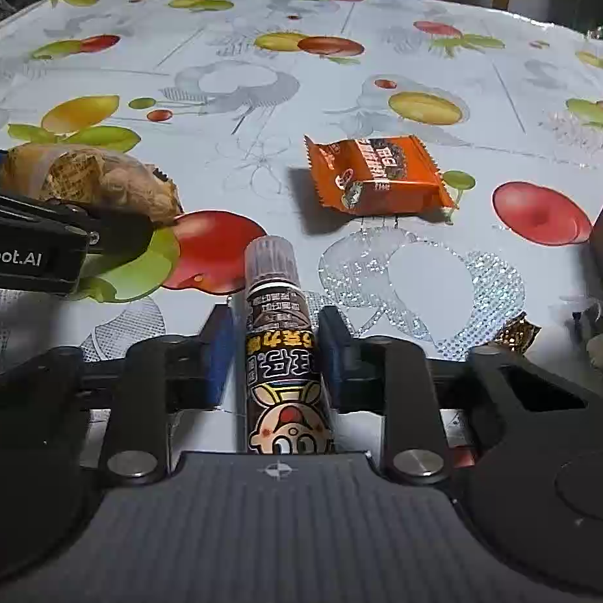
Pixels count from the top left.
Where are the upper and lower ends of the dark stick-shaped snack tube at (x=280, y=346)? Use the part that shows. (x=268, y=234) and (x=293, y=457)
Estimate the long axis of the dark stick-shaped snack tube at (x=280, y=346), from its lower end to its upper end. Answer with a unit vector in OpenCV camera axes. x=-0.12, y=-0.67, z=0.73
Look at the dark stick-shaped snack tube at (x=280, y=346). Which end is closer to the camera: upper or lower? Lower
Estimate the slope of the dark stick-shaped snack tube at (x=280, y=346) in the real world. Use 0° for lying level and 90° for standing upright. 6°
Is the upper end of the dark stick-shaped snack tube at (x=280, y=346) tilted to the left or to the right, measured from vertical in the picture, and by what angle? 6° left
